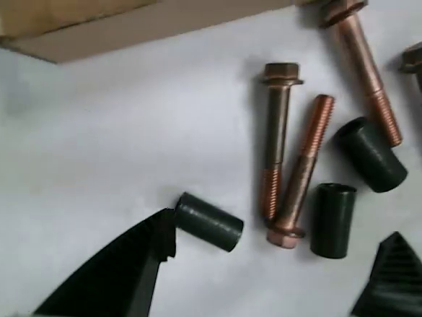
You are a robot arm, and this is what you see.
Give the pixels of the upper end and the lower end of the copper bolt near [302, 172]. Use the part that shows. [327, 95] and [278, 245]
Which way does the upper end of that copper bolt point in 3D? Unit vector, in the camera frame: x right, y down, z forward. (0.29, -0.96, -0.02)
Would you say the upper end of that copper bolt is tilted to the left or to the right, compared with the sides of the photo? Right.
